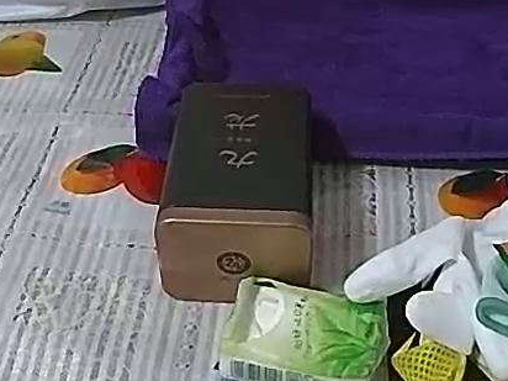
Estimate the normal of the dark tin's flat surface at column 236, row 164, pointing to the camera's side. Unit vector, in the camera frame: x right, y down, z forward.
x=-0.01, y=-0.72, z=-0.69
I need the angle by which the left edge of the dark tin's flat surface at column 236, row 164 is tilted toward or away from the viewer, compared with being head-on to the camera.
2 deg away
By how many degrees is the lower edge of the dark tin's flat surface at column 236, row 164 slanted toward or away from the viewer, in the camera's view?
48 deg toward
